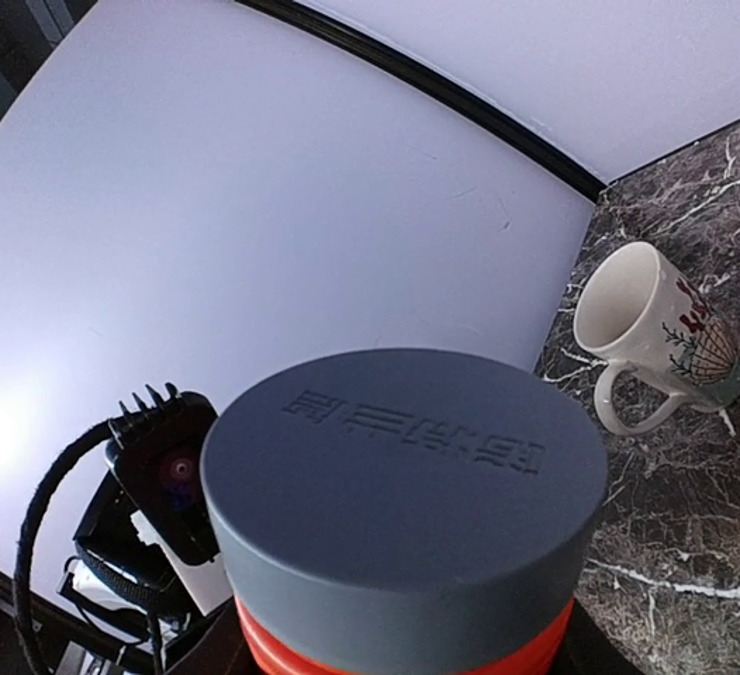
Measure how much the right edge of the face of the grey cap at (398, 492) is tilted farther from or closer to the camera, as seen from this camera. 0°
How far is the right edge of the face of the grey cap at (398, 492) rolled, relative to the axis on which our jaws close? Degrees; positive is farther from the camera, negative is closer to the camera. 1
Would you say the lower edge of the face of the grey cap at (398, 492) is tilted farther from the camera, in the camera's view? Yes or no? no
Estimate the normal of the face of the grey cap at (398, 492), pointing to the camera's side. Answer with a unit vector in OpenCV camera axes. x=-0.03, y=-0.87, z=-0.49
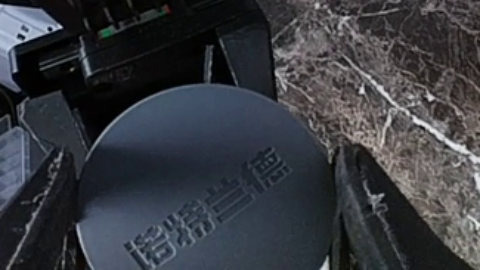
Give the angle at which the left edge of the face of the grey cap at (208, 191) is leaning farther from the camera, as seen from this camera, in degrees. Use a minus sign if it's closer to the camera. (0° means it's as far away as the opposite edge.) -3
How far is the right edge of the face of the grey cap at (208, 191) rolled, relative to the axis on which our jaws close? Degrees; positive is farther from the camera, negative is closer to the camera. 3
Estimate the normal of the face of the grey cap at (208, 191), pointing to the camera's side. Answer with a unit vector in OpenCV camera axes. x=0.12, y=-0.06, z=-0.99
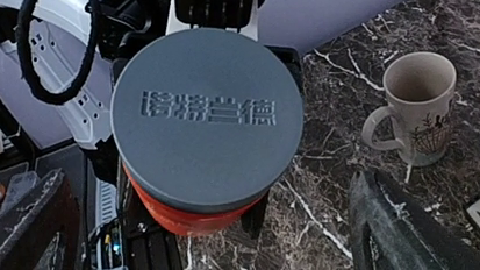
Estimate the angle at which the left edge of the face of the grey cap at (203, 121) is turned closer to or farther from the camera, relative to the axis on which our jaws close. closer by 4°
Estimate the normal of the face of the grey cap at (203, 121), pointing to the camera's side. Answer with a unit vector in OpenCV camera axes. x=0.12, y=-0.28, z=-0.95
